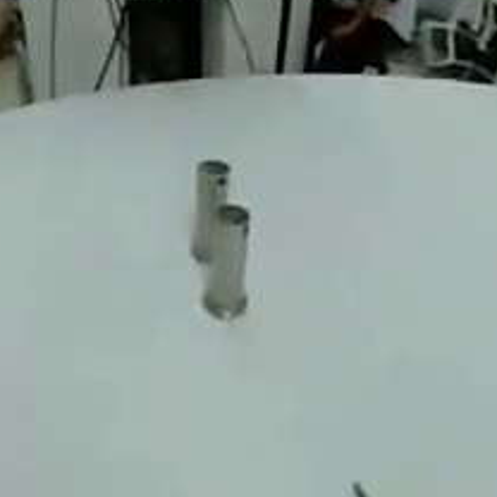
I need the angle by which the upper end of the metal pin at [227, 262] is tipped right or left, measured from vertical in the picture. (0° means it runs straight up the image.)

6 degrees right.

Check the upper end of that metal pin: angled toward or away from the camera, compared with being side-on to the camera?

Toward the camera.

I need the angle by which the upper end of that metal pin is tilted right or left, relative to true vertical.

1 degree right.

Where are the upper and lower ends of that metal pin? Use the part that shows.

[233, 206] and [222, 319]

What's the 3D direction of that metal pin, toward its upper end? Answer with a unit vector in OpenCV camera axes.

[0.10, -0.79, -0.60]

